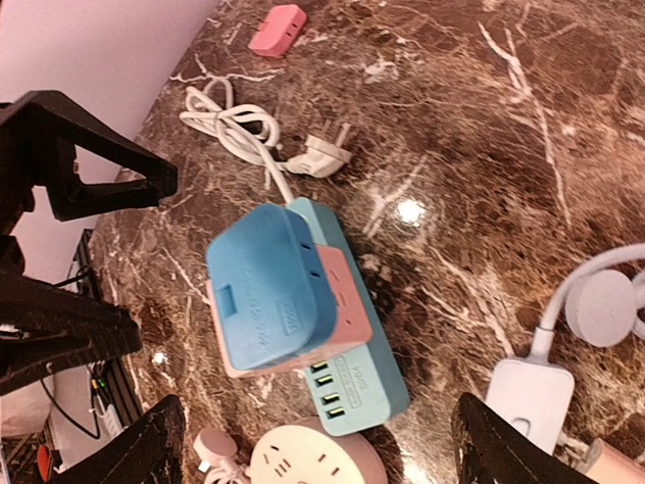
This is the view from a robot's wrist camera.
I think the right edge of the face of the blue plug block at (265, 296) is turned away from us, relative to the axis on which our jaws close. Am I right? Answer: no
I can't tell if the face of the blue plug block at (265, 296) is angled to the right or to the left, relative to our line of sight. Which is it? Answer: to the left
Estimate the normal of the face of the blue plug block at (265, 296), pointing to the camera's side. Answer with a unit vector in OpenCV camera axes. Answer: (-0.54, -0.21, -0.81)
